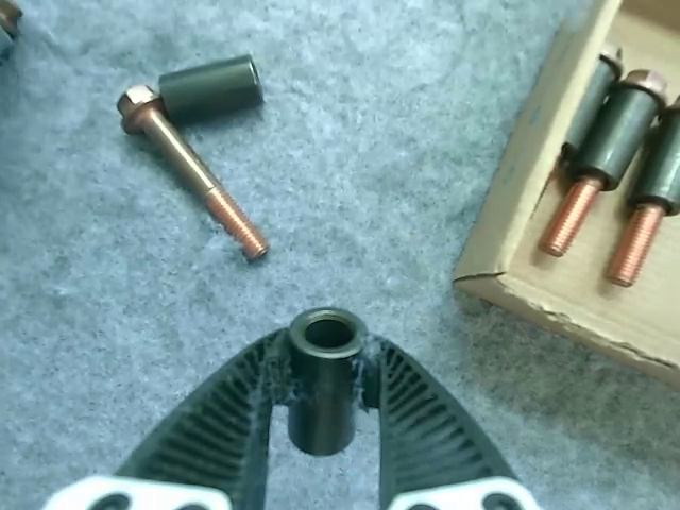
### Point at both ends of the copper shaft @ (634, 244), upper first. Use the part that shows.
(651, 202) and (618, 285)

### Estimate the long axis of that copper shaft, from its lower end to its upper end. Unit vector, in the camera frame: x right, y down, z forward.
x=0.39, y=-0.92, z=0.01

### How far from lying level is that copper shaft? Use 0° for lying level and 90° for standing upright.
5 deg

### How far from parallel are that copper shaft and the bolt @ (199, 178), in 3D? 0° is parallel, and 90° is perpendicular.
63 deg

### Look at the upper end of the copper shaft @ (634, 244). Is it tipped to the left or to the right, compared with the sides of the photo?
Right

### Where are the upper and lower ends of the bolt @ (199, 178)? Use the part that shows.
(125, 91) and (264, 254)

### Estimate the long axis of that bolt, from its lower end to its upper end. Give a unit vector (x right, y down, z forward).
x=-0.64, y=-0.77, z=-0.01

